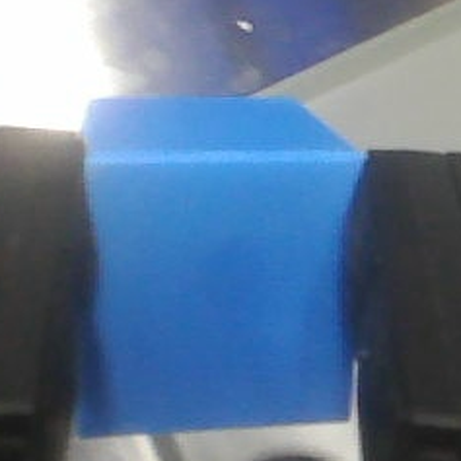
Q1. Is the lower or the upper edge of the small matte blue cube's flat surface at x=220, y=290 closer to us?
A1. upper

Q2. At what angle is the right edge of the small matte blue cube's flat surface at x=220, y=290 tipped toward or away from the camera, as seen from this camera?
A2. away by 8 degrees

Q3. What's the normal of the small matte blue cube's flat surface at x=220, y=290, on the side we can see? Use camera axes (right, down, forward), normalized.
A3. [0.13, 0.40, -0.91]

